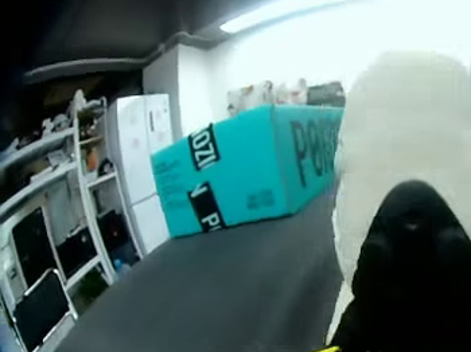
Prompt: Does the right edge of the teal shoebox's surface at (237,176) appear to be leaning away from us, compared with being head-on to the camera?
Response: no

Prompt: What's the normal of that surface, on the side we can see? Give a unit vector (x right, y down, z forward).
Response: (-0.55, 0.22, -0.80)

